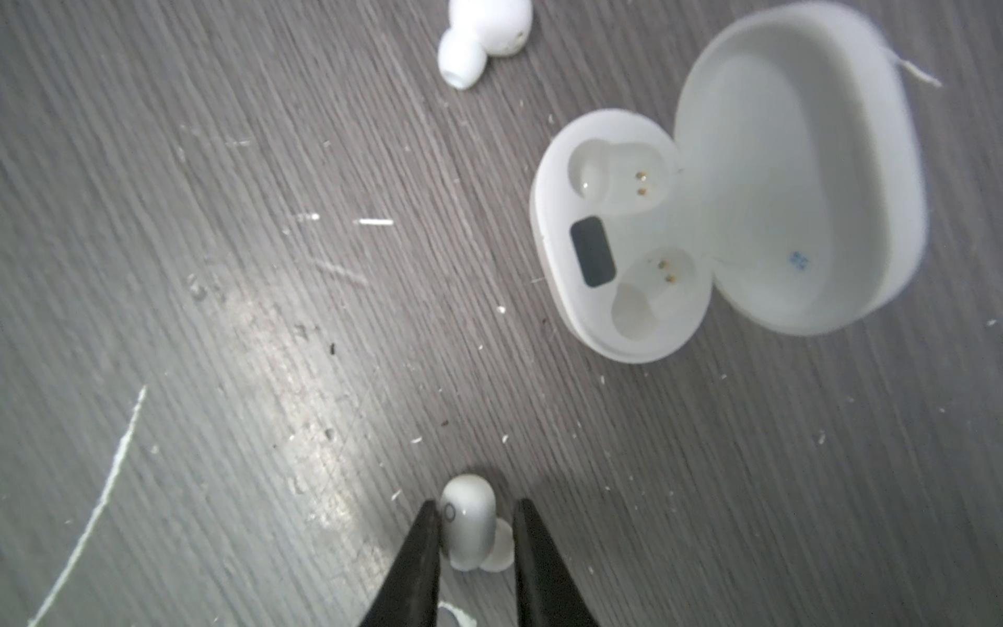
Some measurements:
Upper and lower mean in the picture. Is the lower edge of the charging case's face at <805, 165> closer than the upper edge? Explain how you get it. Normal (right, down, forward): x=-0.92, y=0.32, z=-0.22
Result: no
